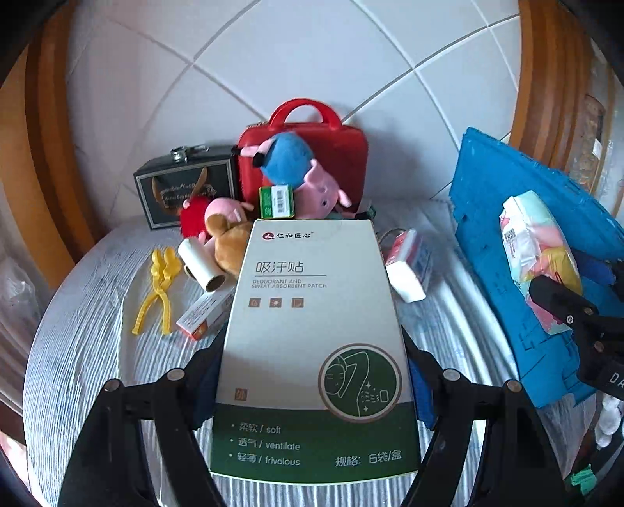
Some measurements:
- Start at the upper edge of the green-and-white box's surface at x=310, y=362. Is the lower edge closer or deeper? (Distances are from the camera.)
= Closer
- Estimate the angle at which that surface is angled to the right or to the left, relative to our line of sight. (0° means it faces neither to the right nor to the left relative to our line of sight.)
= 0 degrees
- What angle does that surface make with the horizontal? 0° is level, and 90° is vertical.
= 7 degrees
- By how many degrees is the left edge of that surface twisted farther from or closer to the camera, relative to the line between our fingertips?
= 1 degree farther
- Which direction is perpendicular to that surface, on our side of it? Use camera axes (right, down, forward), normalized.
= (0.00, -0.69, -0.72)
